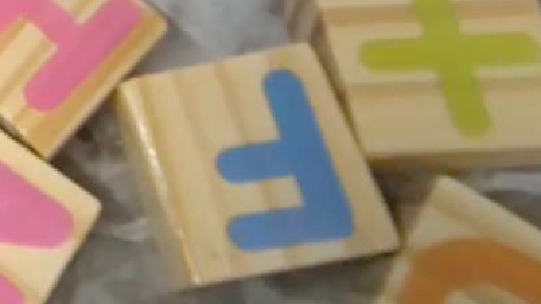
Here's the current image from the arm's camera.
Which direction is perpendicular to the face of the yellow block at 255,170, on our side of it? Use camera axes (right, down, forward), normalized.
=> x=0.29, y=-0.23, z=-0.93
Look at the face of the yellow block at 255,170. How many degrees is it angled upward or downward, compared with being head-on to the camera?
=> Up by 13 degrees
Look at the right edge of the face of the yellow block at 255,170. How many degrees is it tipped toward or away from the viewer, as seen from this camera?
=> Away by 17 degrees
